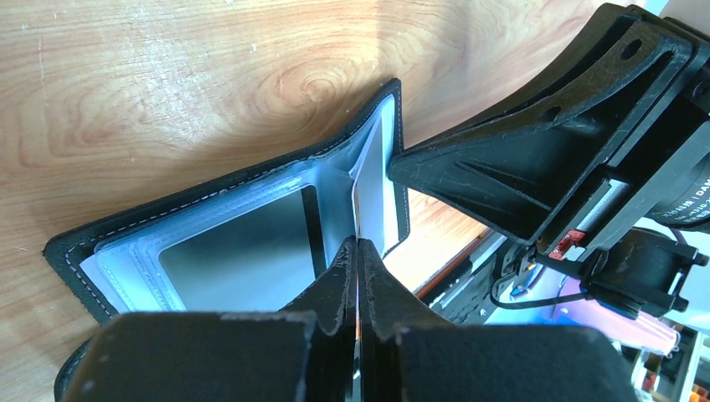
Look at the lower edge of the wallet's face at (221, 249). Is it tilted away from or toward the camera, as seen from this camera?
away from the camera
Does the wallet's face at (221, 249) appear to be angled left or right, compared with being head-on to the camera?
right
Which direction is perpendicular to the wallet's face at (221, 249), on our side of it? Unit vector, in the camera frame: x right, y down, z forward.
(0.67, 0.36, -0.66)
